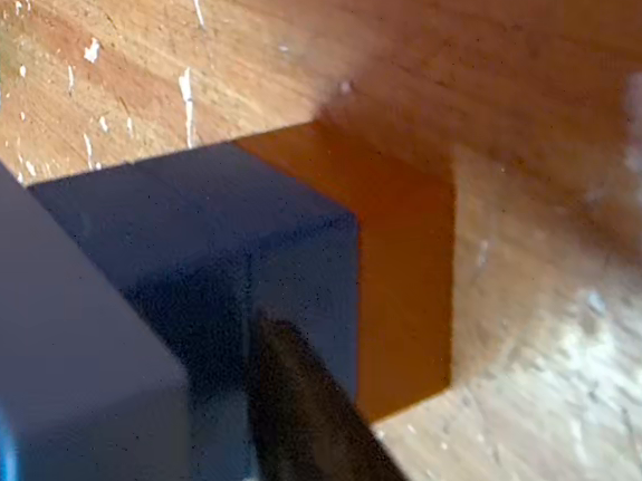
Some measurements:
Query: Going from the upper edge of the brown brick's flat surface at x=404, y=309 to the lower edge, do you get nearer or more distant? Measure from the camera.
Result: more distant
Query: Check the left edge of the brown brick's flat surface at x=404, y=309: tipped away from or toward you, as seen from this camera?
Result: toward me
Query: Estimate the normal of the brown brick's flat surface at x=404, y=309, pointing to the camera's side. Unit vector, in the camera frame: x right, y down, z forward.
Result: x=0.61, y=0.38, z=-0.69
